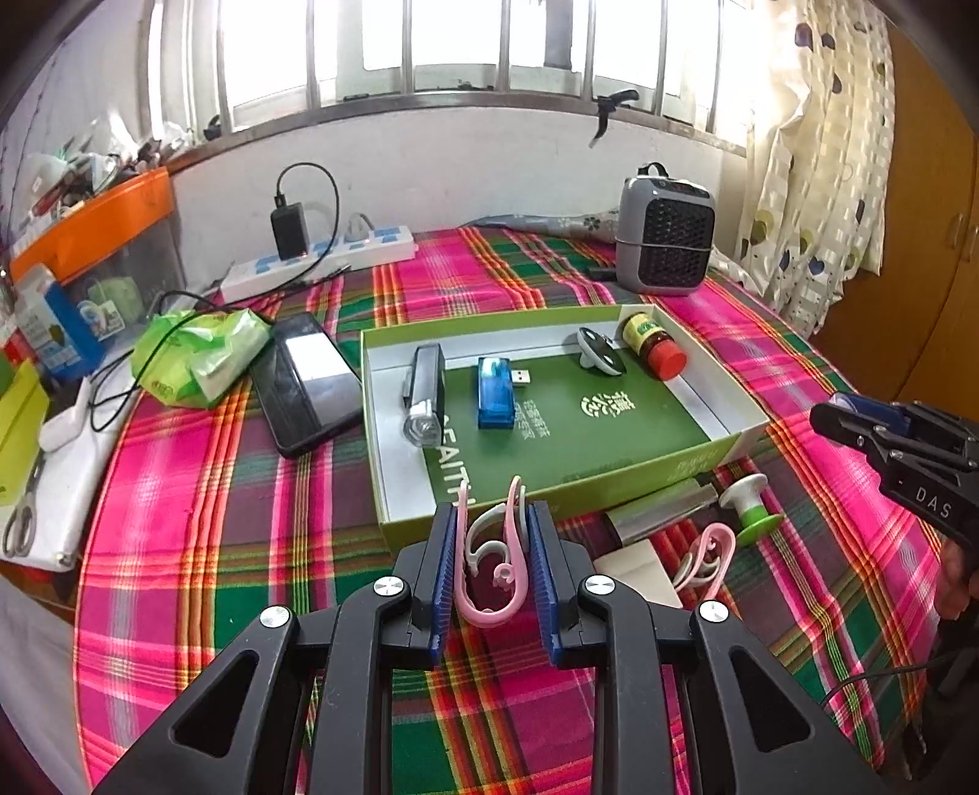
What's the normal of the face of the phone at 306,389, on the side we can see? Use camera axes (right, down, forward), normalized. x=0.02, y=-0.71, z=-0.70
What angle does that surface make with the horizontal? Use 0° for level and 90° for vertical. 1°.
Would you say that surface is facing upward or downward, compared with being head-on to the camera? Up.
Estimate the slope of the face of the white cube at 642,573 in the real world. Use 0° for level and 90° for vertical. 3°.
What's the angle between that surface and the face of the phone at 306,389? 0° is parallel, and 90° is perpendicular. 3°.
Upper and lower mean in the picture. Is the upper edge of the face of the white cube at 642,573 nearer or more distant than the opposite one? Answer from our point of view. More distant.
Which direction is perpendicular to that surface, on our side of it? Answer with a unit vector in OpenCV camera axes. x=0.07, y=-0.72, z=-0.69
